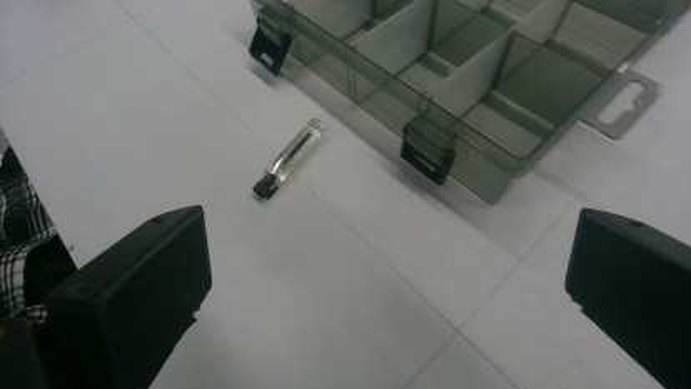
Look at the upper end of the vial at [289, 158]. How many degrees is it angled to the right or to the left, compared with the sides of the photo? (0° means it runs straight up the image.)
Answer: 40° right
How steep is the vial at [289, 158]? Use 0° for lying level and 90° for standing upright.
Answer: 1°
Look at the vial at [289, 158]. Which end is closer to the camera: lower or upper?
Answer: lower
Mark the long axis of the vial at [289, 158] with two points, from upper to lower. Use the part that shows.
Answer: [320, 121] and [258, 196]
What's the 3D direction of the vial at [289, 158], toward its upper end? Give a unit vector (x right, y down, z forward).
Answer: [0.53, -0.75, 0.40]
